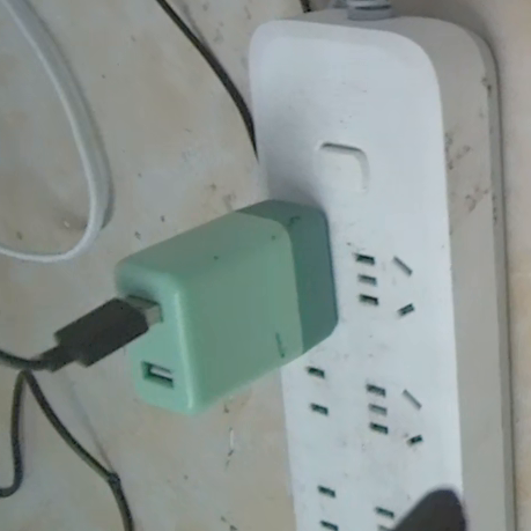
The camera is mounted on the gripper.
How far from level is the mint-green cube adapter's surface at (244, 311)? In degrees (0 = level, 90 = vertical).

78 deg

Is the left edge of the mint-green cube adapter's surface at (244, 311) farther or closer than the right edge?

closer

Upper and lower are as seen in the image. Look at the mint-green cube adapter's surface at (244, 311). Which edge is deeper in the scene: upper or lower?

the lower edge

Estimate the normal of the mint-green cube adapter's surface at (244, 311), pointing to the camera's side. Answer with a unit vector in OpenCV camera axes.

x=0.44, y=0.17, z=-0.88

